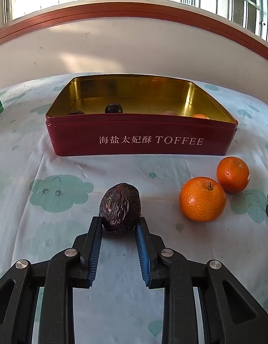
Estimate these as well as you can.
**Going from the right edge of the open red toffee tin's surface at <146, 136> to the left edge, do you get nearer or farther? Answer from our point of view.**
Nearer.

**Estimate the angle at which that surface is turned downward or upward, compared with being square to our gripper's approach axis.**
33° downward.

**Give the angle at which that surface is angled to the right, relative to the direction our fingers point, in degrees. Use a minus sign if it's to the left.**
2

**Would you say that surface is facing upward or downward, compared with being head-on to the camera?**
Downward.

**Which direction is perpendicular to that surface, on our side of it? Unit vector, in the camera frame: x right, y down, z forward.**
(0.10, 0.71, -0.69)

